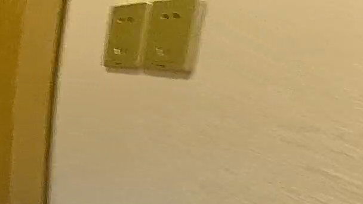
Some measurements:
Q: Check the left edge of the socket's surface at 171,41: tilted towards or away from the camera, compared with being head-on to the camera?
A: Away from the camera.
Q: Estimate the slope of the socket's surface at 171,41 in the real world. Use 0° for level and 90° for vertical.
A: 89°.
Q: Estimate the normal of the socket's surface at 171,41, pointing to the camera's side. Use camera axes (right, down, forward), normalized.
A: [-0.75, -0.06, -0.65]
